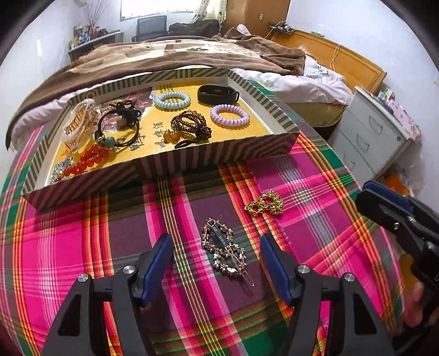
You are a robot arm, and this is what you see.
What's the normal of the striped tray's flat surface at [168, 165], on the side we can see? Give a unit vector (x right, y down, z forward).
x=0.33, y=0.82, z=-0.46
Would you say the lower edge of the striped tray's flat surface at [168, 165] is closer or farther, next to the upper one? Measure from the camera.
Farther.
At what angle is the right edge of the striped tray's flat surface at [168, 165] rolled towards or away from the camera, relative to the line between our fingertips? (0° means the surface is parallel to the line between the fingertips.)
19° away from the camera.
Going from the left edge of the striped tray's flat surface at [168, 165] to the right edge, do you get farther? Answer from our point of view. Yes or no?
Yes.
